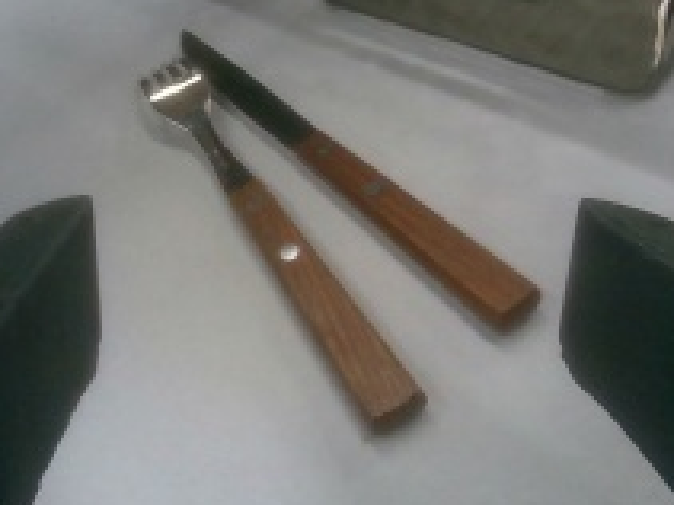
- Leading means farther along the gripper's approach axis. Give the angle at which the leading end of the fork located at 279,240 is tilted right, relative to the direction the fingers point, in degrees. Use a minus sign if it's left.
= -27
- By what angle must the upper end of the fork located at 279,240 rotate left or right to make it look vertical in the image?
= Turn it right by 35°.
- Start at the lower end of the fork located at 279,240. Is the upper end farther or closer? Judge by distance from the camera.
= Farther.
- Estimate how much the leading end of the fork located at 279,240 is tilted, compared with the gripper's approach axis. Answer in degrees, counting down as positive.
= -23
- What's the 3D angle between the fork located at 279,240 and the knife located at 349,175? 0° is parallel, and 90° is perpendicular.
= 8°.
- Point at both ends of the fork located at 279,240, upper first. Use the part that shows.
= 159,66 and 403,420
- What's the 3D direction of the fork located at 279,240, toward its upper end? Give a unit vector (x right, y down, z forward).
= (-0.49, -0.64, 0.59)
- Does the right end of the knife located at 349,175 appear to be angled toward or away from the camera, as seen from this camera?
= Toward.
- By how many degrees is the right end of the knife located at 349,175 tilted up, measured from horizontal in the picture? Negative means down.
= -39
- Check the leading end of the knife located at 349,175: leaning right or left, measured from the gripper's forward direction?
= Left.
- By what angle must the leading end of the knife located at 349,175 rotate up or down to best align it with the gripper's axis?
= Turn it down by 19°.
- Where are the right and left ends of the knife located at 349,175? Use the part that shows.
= 525,317 and 179,39
